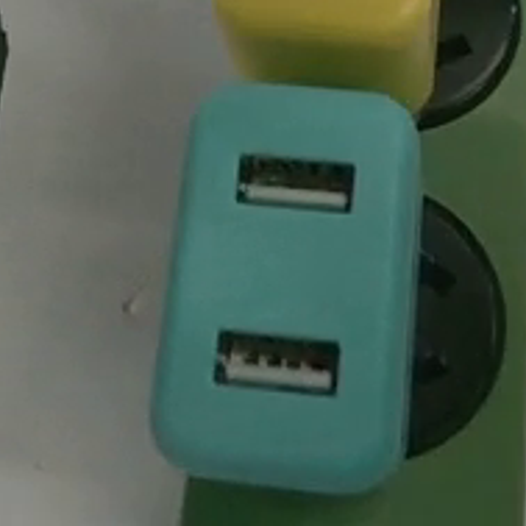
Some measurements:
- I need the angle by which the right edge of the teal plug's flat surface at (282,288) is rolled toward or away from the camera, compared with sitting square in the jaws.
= 3 degrees toward the camera
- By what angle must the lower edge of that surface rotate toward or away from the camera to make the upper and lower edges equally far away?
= turn it 5 degrees away from the camera
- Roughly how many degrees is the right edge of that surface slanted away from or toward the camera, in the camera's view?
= 4 degrees toward the camera
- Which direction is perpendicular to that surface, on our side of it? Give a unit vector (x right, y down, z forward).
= [-0.09, -0.11, -0.99]
